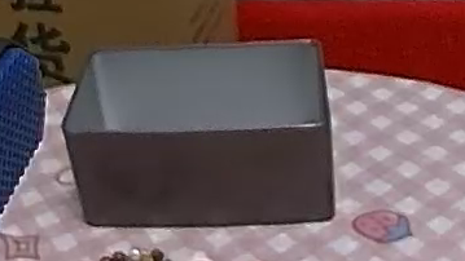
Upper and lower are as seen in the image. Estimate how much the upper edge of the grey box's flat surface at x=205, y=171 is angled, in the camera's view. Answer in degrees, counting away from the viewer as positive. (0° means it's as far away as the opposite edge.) -38
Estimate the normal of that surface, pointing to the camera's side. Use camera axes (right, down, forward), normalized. x=-0.03, y=0.57, z=-0.82
